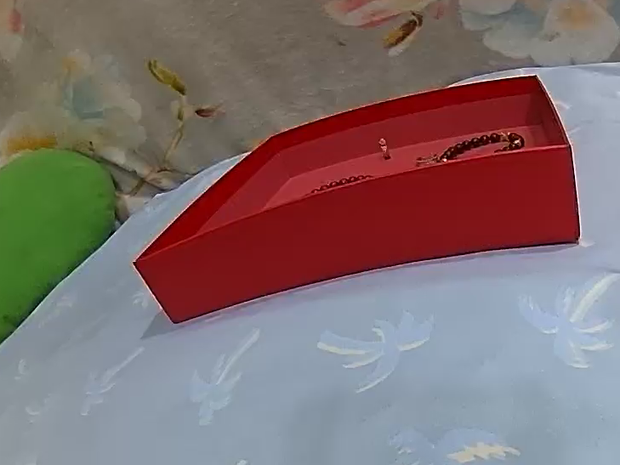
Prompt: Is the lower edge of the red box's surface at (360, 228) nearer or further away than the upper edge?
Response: further away

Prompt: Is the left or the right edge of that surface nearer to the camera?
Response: the right edge

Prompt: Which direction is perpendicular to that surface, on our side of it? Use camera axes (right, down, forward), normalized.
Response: [-0.26, 0.46, -0.85]

